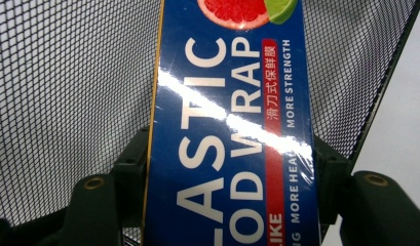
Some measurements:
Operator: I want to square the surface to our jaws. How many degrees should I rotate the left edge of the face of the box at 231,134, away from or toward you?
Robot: turn it toward me by 4 degrees
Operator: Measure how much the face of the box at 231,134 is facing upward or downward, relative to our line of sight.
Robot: upward by 10 degrees
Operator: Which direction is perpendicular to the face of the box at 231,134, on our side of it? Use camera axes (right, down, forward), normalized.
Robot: (-0.03, -0.23, -0.97)
